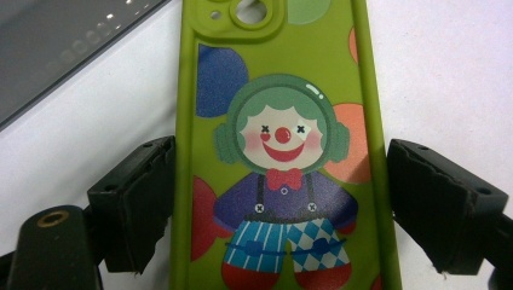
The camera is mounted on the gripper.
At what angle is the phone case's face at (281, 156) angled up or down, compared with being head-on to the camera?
10° up

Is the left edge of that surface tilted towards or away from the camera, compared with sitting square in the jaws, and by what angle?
2° towards the camera

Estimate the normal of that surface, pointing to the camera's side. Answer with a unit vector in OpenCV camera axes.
[0.03, -0.22, -0.98]

